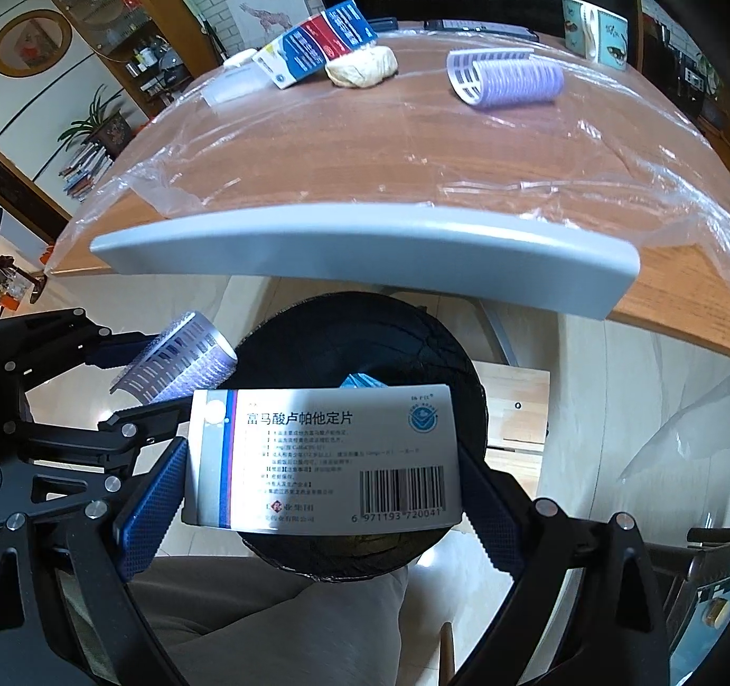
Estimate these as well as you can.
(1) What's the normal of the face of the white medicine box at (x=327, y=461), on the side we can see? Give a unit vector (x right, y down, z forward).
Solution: [0.05, -0.47, -0.88]
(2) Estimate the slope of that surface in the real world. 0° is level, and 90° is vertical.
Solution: 15 deg
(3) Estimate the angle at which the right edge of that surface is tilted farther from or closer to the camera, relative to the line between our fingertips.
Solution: 4 deg closer
